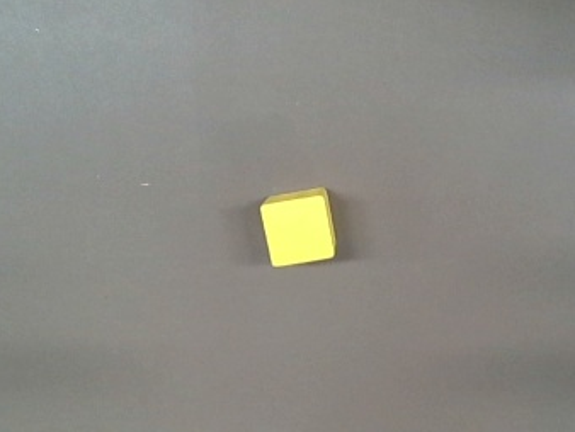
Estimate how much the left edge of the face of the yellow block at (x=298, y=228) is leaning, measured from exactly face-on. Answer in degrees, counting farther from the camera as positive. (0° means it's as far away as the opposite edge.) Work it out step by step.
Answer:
Normal (right, down, forward): (-0.10, 0.14, -0.98)
Result: 5
